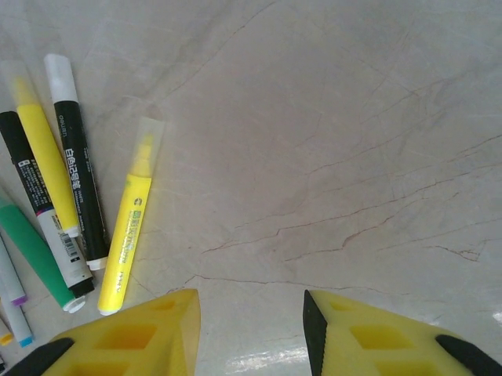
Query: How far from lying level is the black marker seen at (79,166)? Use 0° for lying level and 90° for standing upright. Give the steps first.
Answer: Ends: upper (56,54); lower (100,269)
Axis, lower to upper (right, down, forward): [-0.20, -0.98, 0.00]
Up: [-0.34, 0.07, -0.94]
Result: 0 degrees
